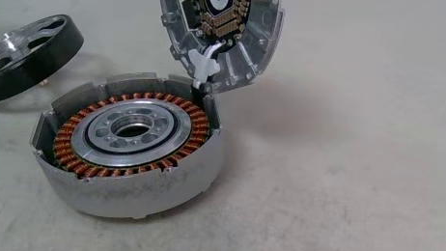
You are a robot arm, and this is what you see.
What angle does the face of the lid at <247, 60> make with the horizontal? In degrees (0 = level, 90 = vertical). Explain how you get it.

Normal (right, down, forward): [-0.20, 0.11, -0.97]
Up: [-0.04, -0.83, -0.55]
Result: 63 degrees.

